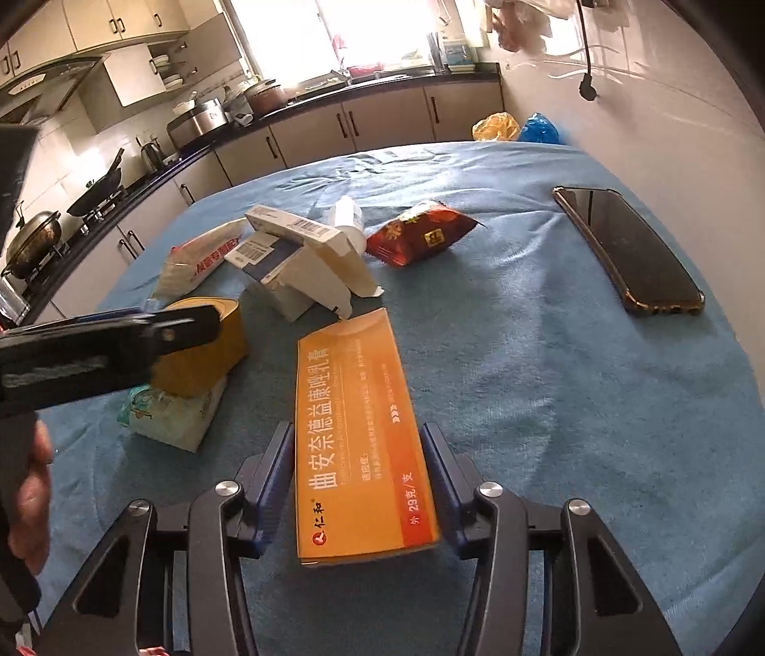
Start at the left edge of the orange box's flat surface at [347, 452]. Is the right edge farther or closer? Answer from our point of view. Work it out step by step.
Normal (right, down, forward): (-0.10, -0.71, -0.70)
Result: closer
